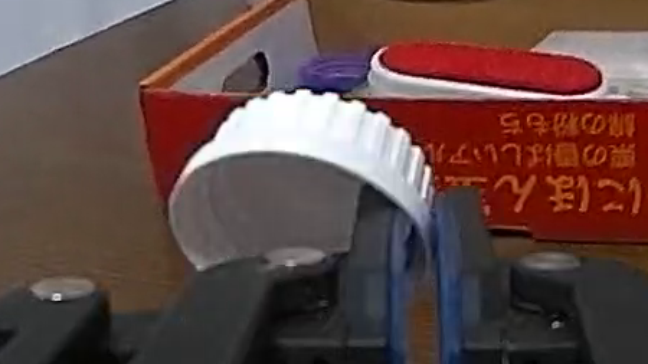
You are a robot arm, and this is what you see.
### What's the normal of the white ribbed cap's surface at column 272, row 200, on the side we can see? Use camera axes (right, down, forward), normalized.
x=-0.38, y=0.54, z=-0.75

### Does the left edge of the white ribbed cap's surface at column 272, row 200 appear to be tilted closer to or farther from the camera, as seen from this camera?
farther from the camera

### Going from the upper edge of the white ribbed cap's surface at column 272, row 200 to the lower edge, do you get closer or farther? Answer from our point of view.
farther

